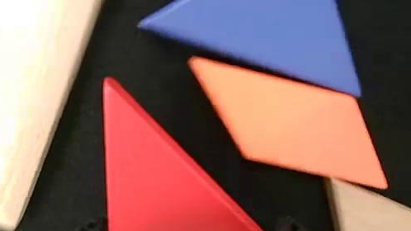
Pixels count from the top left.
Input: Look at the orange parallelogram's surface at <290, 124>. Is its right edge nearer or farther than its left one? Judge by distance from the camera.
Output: farther
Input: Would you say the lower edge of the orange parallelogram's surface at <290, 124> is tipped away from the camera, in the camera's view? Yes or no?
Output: yes
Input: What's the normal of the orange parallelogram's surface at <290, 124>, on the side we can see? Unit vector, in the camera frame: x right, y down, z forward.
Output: [0.16, 0.28, -0.95]
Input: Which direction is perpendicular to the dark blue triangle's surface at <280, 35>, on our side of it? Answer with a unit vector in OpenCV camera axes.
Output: [0.14, 0.30, -0.94]
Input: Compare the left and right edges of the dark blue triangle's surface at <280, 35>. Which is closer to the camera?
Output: left
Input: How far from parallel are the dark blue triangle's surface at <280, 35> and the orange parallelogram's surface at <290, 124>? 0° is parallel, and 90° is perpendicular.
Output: 2°
